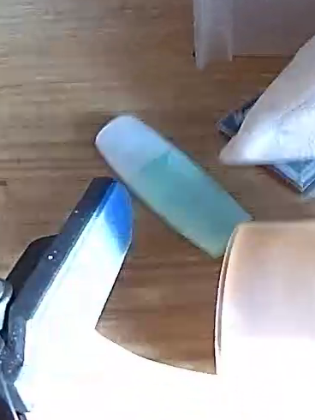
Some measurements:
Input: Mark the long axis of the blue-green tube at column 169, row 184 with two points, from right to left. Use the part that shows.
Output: column 235, row 241 and column 105, row 124
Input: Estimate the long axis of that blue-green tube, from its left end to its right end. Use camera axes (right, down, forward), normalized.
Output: (0.66, 0.63, -0.41)
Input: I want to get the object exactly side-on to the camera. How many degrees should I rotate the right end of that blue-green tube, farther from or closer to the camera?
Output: Turn it 26 deg farther from the camera.
